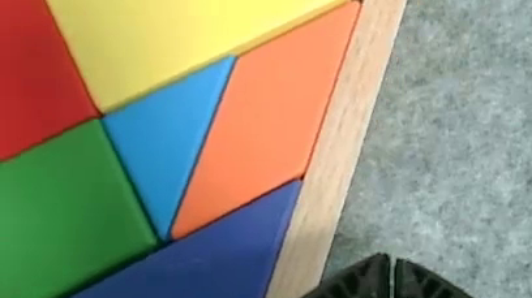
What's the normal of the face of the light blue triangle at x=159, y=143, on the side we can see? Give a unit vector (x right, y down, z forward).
[-0.21, -0.30, -0.93]

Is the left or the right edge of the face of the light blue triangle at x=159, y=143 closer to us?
right

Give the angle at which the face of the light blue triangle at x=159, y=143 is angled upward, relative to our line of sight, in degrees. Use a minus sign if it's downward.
19

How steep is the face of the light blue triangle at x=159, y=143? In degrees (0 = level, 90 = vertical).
1°

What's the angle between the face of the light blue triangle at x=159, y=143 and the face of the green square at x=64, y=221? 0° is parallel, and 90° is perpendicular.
3°

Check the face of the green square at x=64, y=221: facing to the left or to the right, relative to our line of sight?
left

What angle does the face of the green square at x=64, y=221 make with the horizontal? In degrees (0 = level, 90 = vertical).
2°

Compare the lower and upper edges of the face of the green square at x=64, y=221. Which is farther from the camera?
upper

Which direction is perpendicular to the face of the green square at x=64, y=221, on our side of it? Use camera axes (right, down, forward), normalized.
[-0.20, -0.25, -0.95]

